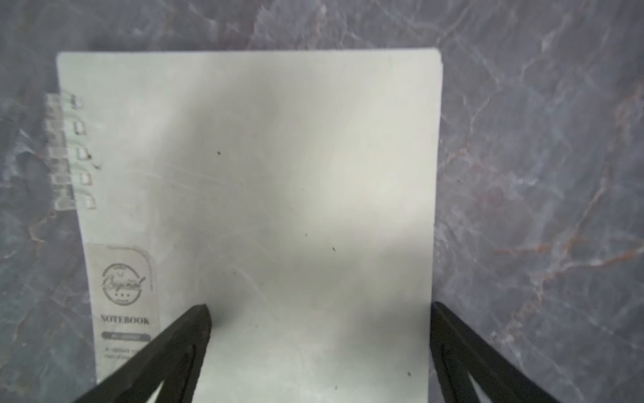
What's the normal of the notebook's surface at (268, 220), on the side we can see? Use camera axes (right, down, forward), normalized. (-0.03, 0.09, -1.00)
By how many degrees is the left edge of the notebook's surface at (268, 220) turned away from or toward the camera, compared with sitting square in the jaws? 3° away
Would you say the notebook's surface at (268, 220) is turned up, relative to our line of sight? No
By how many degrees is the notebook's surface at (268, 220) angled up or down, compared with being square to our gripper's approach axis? 23° up
